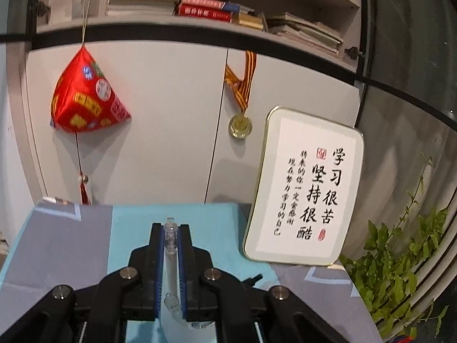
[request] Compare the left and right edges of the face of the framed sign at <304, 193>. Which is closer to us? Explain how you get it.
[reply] Normal (right, down, forward): x=0.09, y=0.07, z=-0.99
Result: Left
